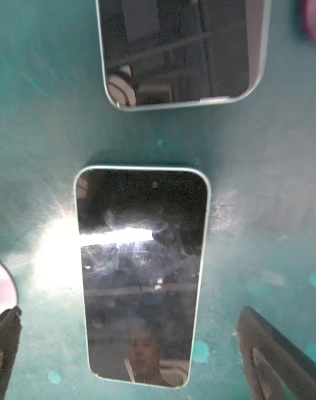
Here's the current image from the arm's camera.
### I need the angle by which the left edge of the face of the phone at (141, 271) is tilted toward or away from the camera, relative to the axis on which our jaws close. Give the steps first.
Normal (right, down, forward): (0.02, 0.35, -0.94)
Line between the fingertips: (0.99, -0.01, 0.14)
Result: 6° away from the camera

